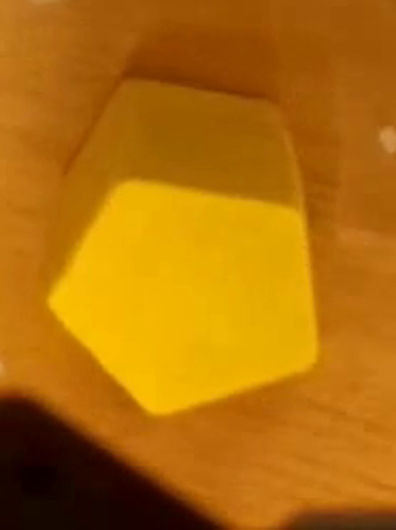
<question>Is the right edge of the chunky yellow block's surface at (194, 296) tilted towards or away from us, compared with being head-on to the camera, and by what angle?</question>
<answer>2 degrees away from us.</answer>
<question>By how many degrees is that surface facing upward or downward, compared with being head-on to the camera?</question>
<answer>31 degrees downward.</answer>
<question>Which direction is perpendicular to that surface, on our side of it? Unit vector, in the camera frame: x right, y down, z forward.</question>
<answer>x=0.03, y=0.49, z=-0.87</answer>
